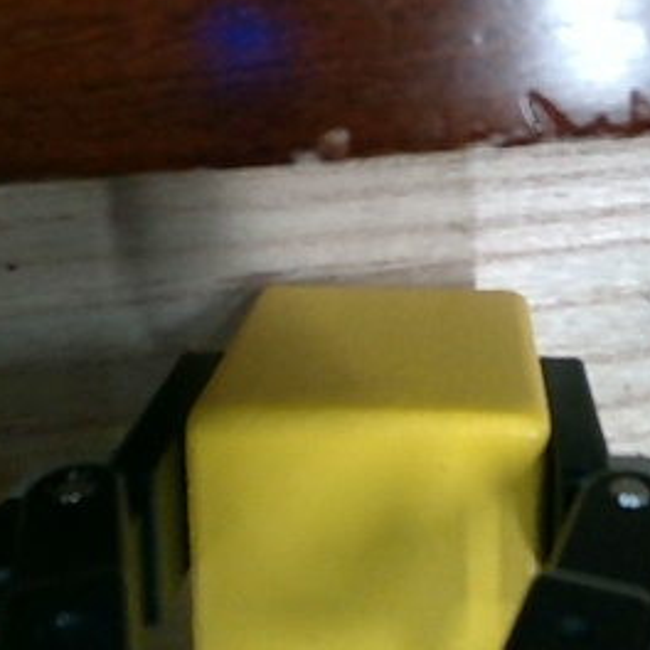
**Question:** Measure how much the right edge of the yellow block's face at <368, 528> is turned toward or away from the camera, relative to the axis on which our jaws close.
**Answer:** 0°

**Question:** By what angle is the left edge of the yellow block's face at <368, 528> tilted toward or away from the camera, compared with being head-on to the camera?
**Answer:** 4° away

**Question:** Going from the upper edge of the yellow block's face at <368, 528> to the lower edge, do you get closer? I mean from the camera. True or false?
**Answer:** False

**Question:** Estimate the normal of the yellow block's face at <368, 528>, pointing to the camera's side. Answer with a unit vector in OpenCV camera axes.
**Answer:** [-0.11, 0.33, -0.94]

